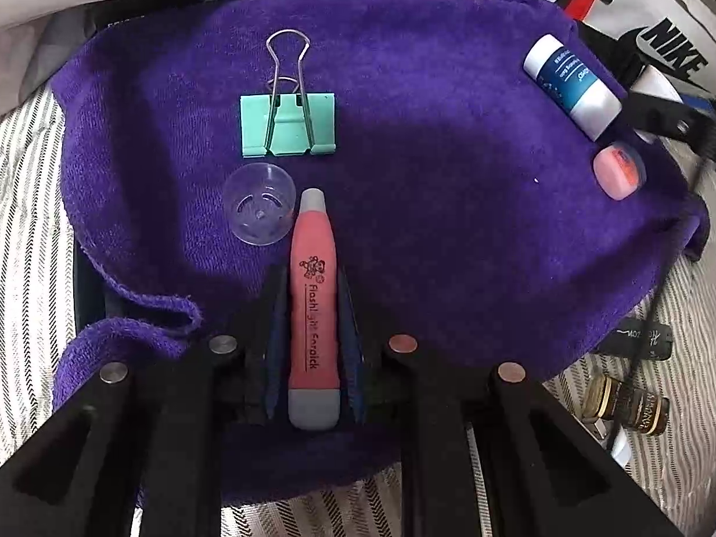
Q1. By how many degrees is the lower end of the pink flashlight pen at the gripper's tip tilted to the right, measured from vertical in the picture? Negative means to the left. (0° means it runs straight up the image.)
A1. 1

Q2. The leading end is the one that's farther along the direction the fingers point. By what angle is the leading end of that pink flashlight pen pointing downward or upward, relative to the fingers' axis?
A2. 41° upward.

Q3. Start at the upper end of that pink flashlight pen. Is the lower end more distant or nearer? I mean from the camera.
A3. Nearer.

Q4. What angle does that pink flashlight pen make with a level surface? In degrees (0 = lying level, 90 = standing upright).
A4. 1°.

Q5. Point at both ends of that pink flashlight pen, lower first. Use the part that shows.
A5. [316, 430] and [311, 188]

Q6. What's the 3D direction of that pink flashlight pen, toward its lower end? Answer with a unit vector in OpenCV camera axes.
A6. [0.08, 0.94, -0.34]

